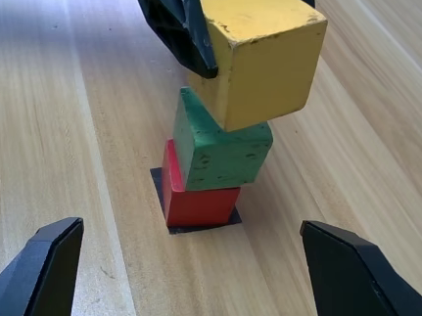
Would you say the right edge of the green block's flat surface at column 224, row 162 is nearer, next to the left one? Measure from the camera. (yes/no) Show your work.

Normal (right, down, forward): x=0.21, y=0.76, z=-0.61
Result: No

